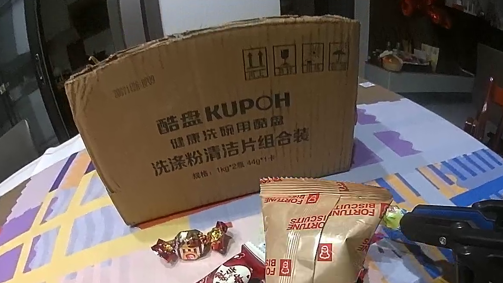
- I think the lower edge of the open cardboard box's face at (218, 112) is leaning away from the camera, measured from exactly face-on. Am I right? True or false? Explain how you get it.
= Normal (right, down, forward): [0.18, 0.46, -0.87]
Result: true
